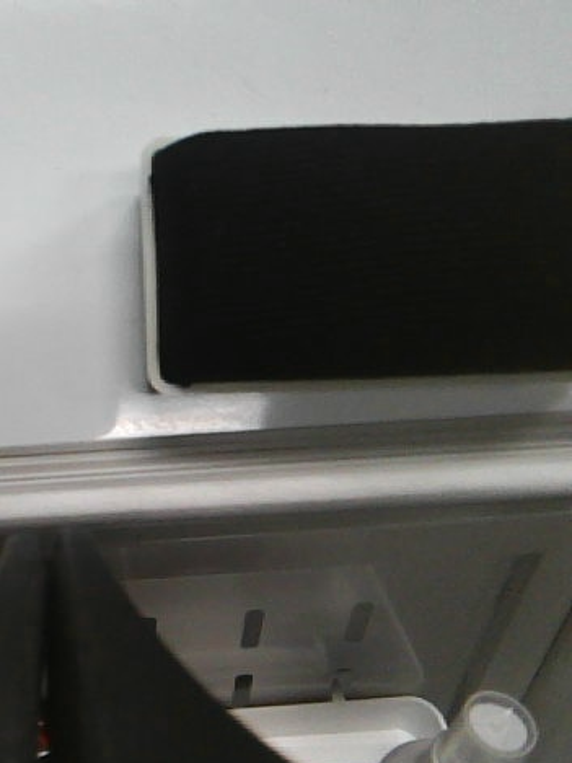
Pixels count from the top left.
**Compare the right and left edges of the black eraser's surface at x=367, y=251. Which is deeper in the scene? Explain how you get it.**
Normal (right, down, forward): (0.25, -0.04, -0.97)
Result: Right.

